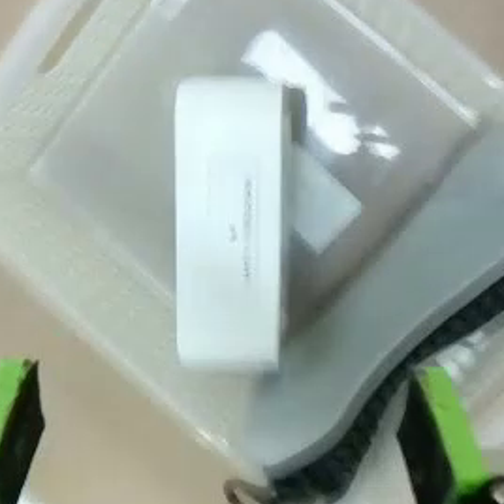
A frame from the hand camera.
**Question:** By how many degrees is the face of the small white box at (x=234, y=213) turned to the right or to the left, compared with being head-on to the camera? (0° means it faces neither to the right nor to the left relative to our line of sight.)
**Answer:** 5 degrees to the left

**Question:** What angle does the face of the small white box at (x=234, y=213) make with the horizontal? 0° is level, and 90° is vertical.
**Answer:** 6 degrees

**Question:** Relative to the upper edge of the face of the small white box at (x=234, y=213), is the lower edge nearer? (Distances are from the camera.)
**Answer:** nope

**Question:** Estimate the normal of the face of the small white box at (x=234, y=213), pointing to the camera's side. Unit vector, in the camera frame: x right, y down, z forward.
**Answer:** (-0.06, 0.22, -0.97)

